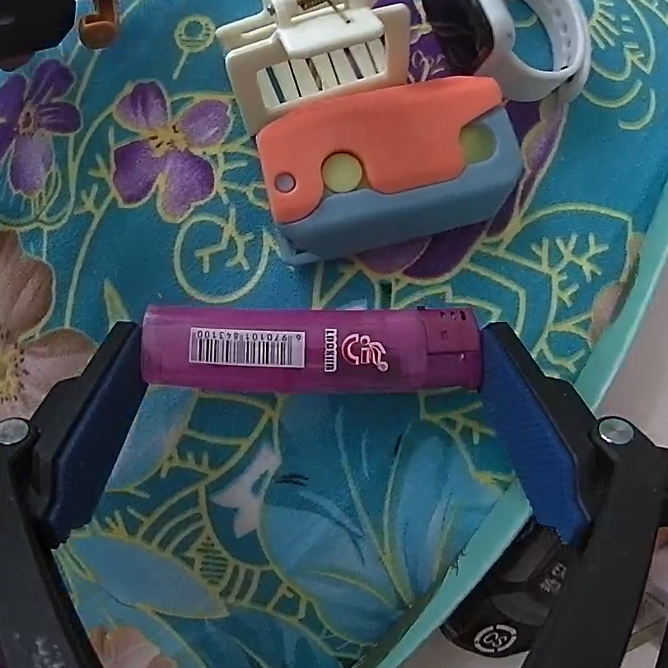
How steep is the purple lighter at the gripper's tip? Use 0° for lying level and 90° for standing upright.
1°

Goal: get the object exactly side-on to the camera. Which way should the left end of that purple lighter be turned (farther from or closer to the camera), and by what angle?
turn it 1° farther from the camera

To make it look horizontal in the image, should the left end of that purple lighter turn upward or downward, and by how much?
turn it 1° down

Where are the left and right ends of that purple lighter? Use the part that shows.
column 141, row 344 and column 481, row 349

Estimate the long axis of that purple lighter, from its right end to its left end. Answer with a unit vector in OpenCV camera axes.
[-1.00, -0.01, -0.06]

